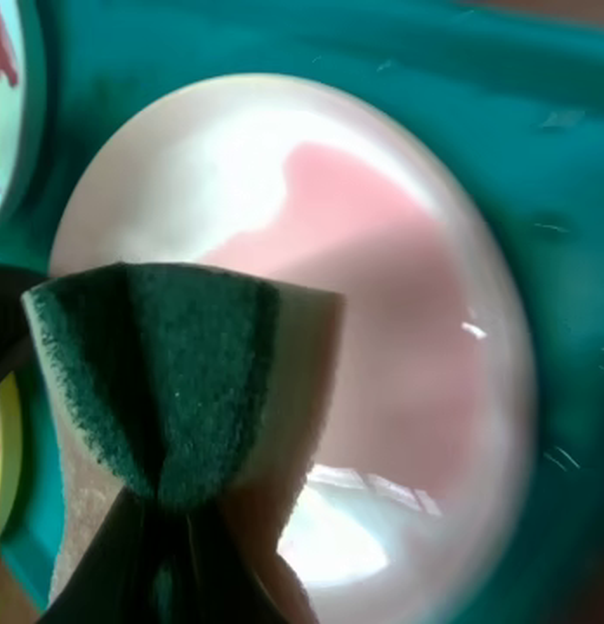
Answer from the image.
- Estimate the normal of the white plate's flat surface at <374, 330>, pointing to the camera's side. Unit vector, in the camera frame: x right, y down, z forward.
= (-0.49, 0.07, -0.87)
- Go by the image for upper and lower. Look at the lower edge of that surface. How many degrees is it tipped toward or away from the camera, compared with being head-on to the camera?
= away from the camera by 6 deg
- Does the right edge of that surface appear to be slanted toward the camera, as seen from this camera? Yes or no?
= yes
